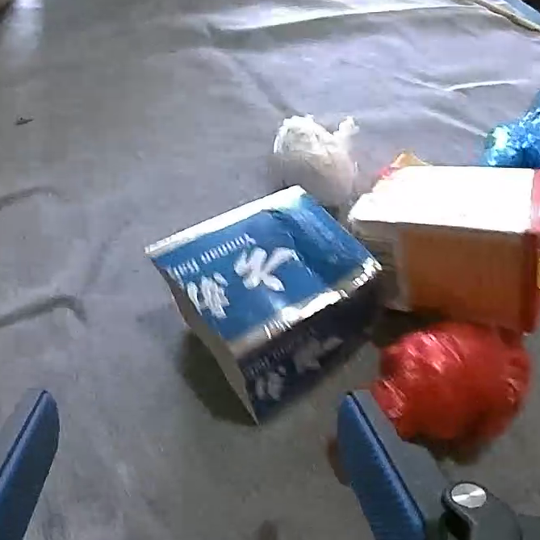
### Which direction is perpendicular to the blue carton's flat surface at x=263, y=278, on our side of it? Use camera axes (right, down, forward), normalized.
[0.04, -0.50, -0.87]

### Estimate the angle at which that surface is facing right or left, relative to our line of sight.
2° right

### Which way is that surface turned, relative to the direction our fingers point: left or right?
left

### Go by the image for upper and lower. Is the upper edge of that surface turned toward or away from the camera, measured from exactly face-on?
away

